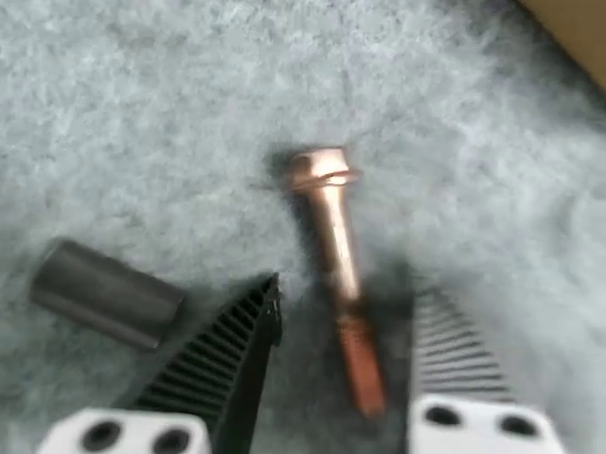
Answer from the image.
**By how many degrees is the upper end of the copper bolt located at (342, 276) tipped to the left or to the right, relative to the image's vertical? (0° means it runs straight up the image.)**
Left by 12°.

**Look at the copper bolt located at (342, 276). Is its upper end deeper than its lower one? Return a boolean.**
False

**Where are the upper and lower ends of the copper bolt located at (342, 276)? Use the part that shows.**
(315, 148) and (372, 415)

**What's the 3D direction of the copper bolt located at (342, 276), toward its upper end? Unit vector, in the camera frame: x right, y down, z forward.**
x=-0.21, y=-0.97, z=-0.12

